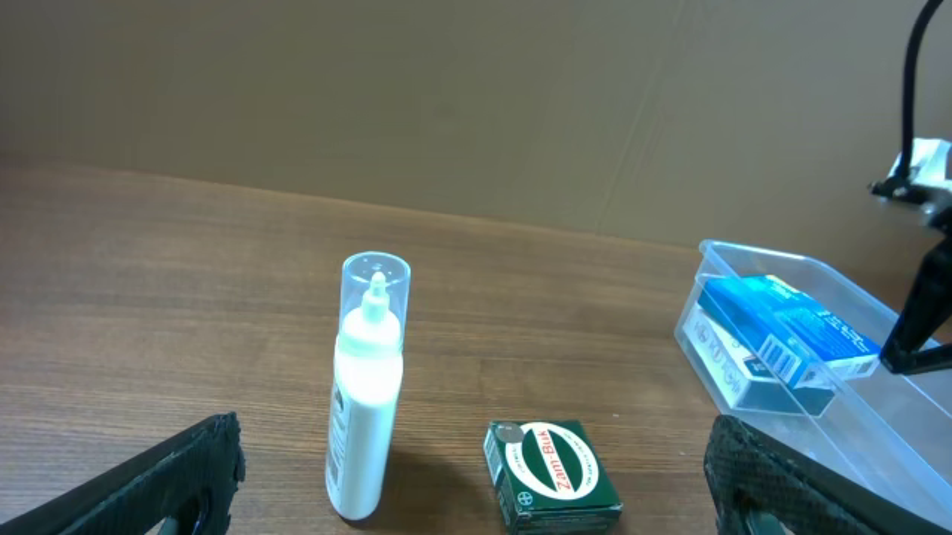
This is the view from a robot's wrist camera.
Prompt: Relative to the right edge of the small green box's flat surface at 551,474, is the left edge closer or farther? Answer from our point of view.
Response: closer

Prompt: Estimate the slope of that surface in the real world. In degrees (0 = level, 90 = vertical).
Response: 1 degree

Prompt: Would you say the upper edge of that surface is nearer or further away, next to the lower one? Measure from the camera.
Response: further away

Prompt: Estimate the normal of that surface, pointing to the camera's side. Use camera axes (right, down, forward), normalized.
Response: x=0.18, y=-0.87, z=-0.47

